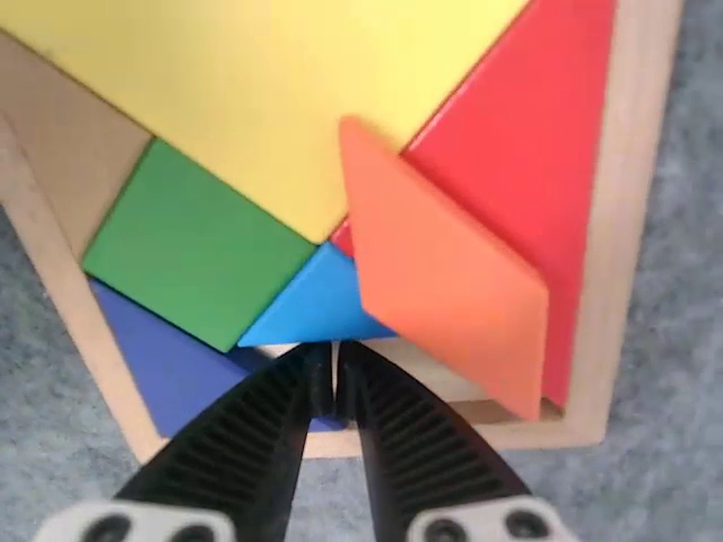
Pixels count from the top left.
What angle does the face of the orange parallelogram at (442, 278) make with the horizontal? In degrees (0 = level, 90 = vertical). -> 3°
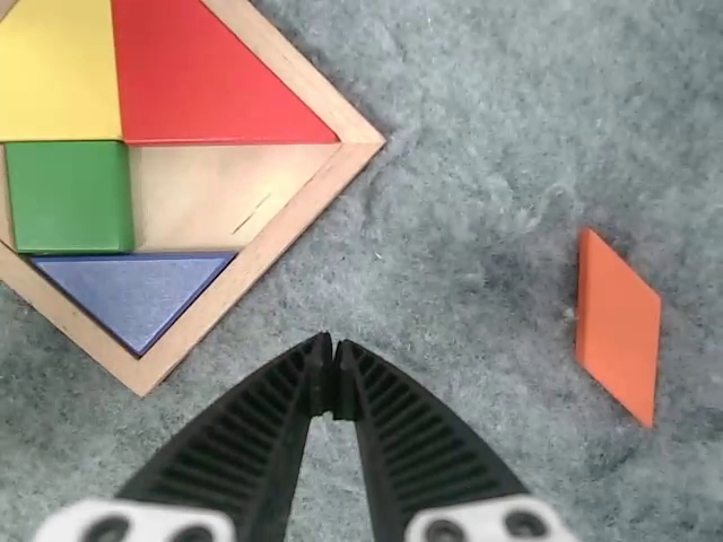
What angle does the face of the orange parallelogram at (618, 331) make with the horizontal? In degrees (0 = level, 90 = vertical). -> 0°
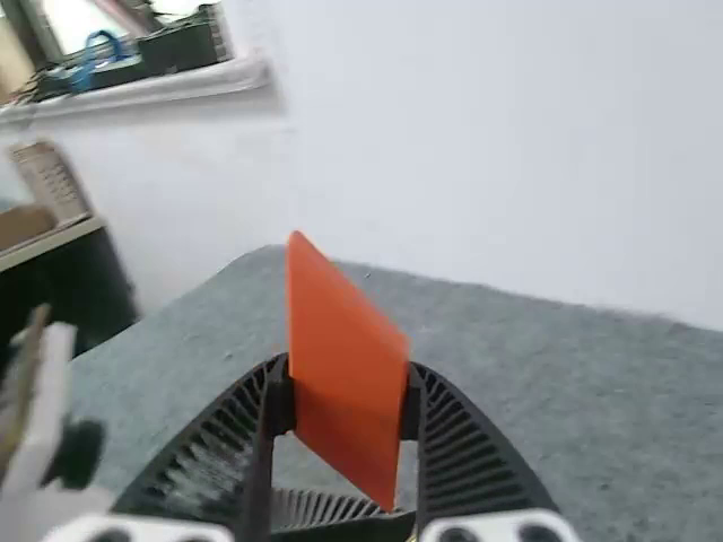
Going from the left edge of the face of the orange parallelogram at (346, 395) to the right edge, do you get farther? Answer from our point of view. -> No
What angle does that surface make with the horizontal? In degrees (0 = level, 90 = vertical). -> 85°
